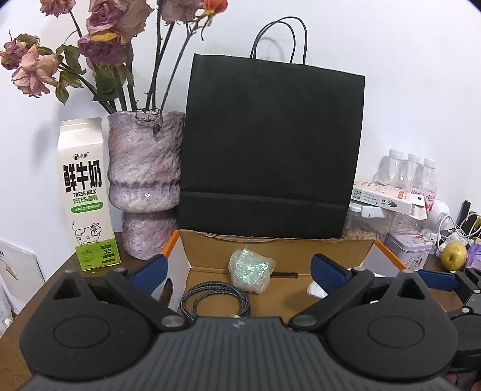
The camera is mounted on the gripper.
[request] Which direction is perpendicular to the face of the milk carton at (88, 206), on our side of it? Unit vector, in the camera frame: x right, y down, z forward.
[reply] (0.60, 0.27, -0.75)
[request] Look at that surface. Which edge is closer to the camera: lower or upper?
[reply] upper
